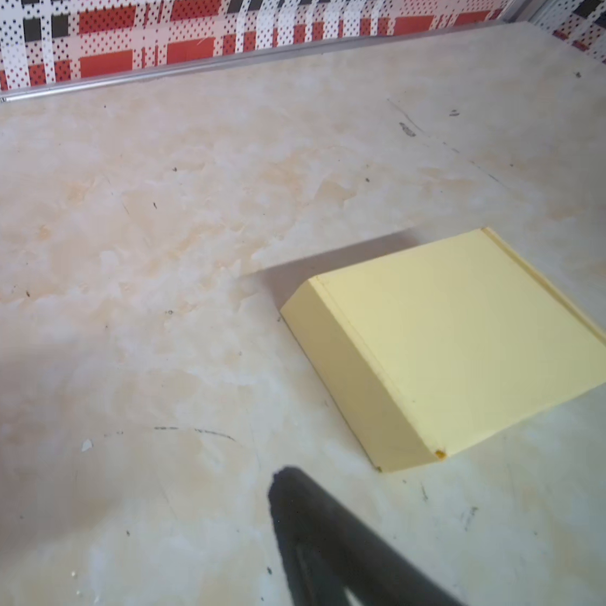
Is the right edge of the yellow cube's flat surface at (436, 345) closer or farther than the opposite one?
Farther
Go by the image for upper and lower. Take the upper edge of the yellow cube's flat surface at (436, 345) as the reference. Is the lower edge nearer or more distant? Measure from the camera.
Nearer
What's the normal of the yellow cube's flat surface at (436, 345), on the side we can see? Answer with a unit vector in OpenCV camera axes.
x=0.46, y=-0.52, z=-0.72
